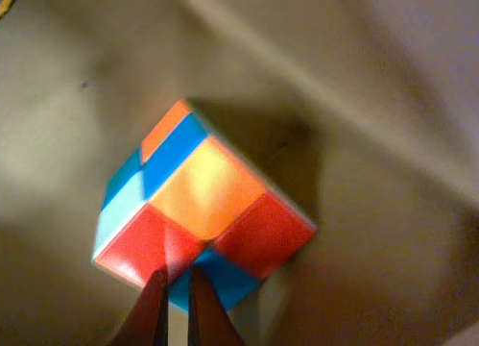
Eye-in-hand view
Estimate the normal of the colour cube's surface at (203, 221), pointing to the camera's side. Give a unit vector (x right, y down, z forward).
[0.29, 0.32, -0.90]
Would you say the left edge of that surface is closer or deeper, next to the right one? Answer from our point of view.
closer
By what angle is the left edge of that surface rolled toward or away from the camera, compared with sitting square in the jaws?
5° toward the camera
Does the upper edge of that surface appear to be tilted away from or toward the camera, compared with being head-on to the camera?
toward the camera
